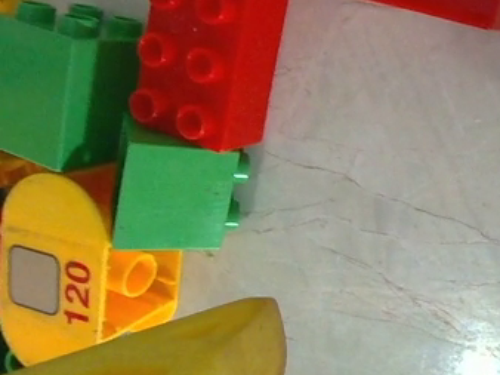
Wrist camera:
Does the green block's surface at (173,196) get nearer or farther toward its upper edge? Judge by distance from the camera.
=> nearer
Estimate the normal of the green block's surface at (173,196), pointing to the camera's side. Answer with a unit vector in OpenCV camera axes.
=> x=0.21, y=0.39, z=-0.90
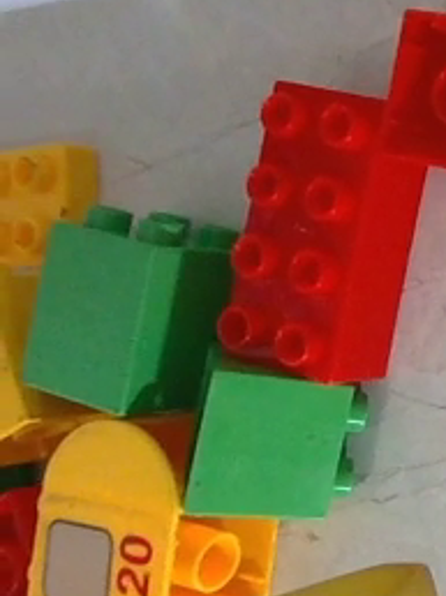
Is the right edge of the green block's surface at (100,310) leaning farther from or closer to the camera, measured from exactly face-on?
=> closer
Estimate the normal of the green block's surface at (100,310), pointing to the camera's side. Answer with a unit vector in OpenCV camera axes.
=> x=-0.71, y=-0.02, z=-0.70
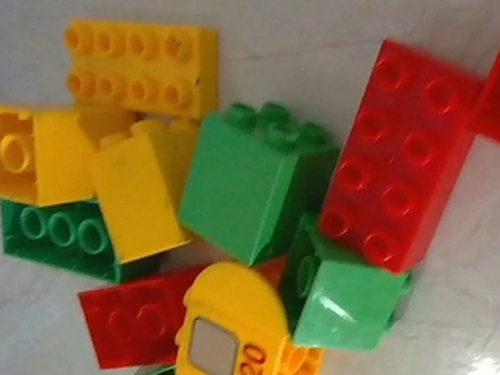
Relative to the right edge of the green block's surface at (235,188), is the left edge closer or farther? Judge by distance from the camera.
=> farther
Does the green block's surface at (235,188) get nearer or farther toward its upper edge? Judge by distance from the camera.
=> nearer
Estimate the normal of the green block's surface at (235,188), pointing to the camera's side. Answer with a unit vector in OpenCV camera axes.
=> x=-0.64, y=0.13, z=-0.76
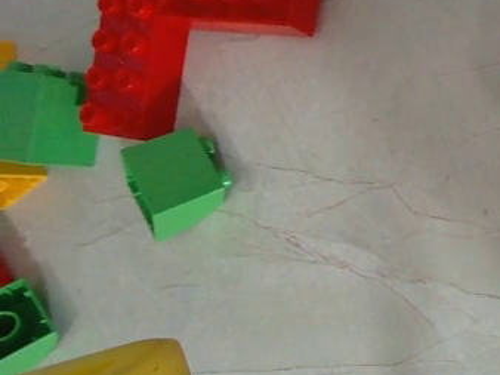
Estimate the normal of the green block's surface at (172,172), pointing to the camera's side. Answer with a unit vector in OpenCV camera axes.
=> x=0.05, y=-0.40, z=-0.91
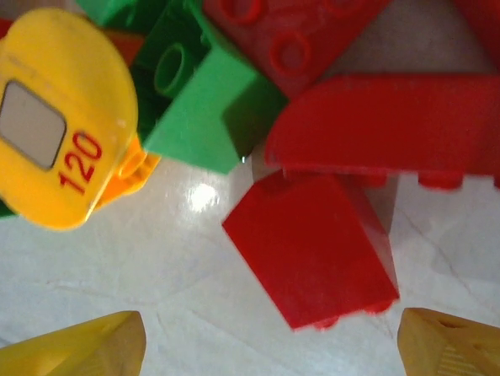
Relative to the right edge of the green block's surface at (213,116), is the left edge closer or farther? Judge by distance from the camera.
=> closer
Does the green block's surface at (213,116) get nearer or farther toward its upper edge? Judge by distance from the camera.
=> nearer
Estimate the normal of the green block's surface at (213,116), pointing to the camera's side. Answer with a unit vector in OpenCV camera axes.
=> x=0.36, y=0.74, z=-0.57
